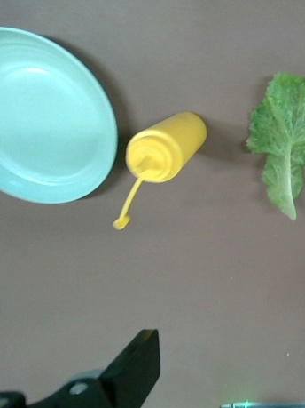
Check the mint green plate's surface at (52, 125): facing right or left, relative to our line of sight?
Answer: left
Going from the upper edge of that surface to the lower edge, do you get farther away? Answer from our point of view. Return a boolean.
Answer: true
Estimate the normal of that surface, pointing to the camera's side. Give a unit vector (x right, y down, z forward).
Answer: [-0.32, 0.37, -0.87]
